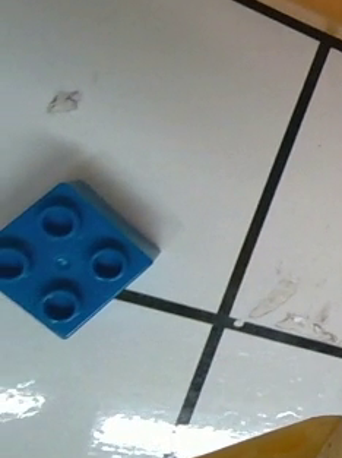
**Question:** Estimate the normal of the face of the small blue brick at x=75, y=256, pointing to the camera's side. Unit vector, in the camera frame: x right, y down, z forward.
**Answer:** (-0.07, 0.07, -1.00)

